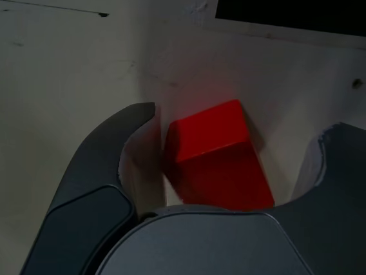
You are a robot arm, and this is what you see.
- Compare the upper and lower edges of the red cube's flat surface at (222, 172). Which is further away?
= Lower.
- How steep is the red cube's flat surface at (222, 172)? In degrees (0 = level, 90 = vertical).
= 4°.
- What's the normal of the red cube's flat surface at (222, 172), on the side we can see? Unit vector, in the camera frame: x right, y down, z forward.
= x=-0.03, y=0.49, z=-0.87
